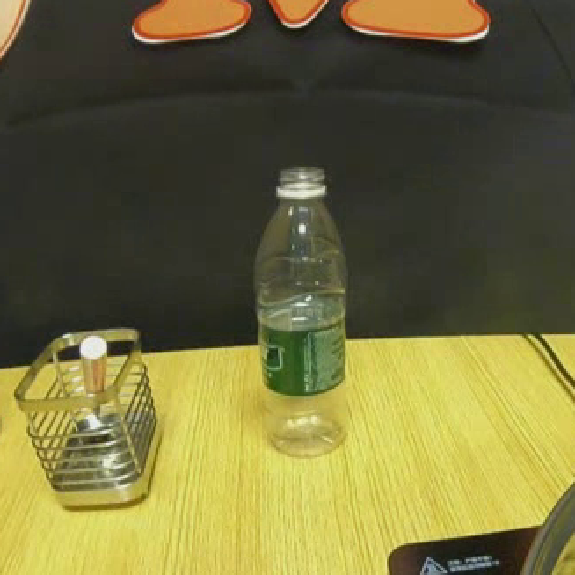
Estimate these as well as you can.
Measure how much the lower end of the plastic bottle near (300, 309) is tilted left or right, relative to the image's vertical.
1 degree right
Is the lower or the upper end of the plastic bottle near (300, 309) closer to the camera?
upper
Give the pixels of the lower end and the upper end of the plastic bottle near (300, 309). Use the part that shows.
(307, 453) and (304, 166)
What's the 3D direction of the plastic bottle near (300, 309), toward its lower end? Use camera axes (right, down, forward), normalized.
[0.02, 0.98, 0.19]
